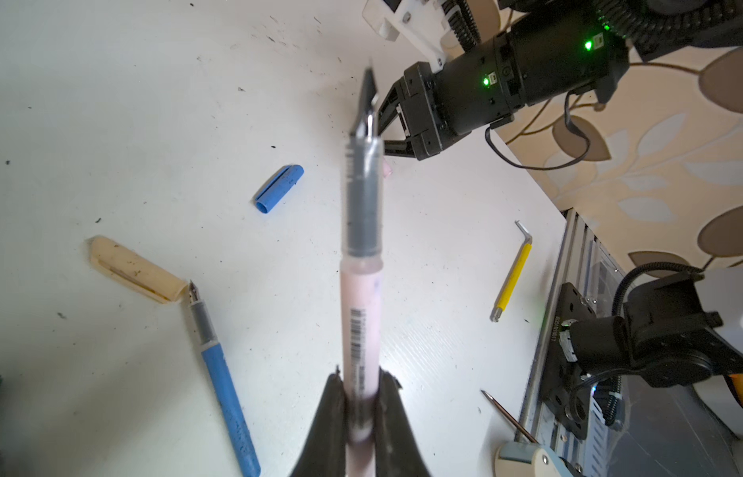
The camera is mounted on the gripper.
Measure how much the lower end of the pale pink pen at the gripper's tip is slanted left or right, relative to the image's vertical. 0 deg
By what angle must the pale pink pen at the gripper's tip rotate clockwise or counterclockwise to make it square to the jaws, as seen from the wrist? 0 deg
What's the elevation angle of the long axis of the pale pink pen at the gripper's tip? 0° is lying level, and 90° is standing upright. 35 deg
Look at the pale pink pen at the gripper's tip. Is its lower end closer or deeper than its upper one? deeper
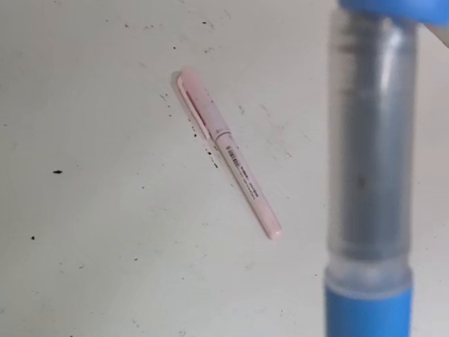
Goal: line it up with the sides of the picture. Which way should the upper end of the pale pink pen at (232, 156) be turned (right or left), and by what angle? turn it 31 deg right
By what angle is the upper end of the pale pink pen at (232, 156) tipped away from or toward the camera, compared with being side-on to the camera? 27 deg away
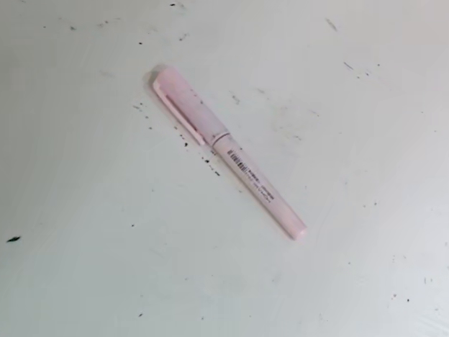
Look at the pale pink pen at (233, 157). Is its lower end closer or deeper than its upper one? closer
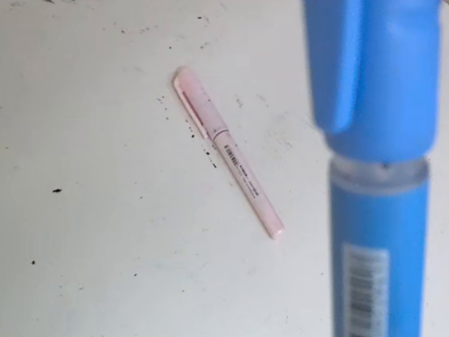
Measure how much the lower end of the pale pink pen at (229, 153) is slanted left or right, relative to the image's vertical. 31 deg right
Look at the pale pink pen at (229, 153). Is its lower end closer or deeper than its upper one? closer
